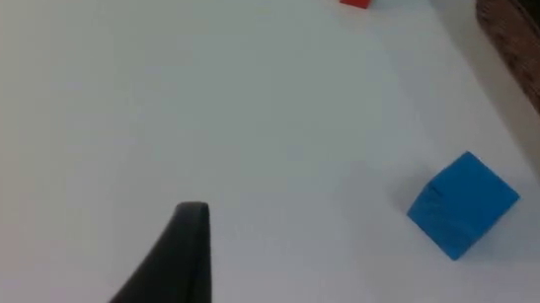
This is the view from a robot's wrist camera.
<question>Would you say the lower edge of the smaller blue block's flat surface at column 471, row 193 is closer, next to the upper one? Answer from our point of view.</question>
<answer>Yep.</answer>
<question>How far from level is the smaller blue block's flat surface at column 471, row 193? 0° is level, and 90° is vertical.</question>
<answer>2°.</answer>
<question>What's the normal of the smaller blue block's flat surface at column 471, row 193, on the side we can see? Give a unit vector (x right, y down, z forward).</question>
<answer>[0.12, -0.53, -0.84]</answer>
